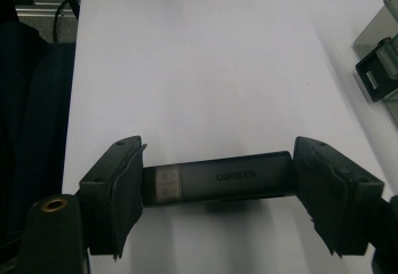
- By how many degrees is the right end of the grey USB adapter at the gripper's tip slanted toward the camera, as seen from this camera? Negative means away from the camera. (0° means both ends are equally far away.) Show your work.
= Ends: right (294,172); left (142,187)
Axis, left to right (right, down, forward): x=1.00, y=-0.09, z=0.02
Result: -5
